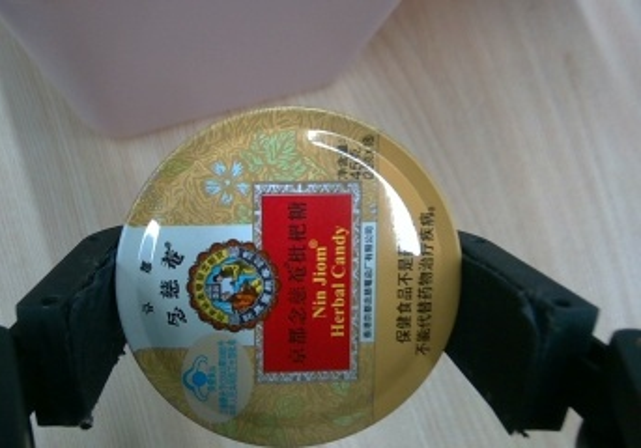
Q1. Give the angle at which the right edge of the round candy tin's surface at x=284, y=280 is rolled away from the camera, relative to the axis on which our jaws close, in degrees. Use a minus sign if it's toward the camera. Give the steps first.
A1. Normal (right, down, forward): x=0.19, y=0.06, z=-0.98
Line between the fingertips: x=0.98, y=0.01, z=0.19
Result: 0

